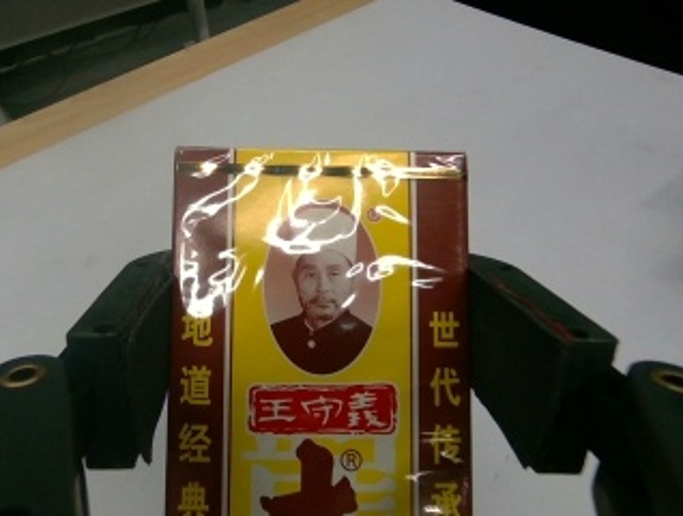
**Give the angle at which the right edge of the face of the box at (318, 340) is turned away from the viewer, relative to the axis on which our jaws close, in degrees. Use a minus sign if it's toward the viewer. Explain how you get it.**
Normal (right, down, forward): x=0.15, y=-0.17, z=-0.97
Line between the fingertips: x=0.99, y=0.00, z=0.15
Result: 0

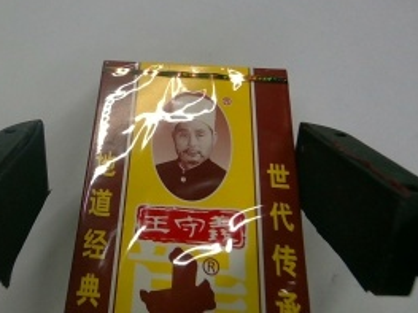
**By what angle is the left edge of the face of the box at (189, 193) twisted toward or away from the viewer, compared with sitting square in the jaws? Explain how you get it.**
Normal (right, down, forward): x=0.14, y=-0.32, z=-0.94
Line between the fingertips: x=0.98, y=-0.01, z=0.20
Result: away from the viewer by 3 degrees

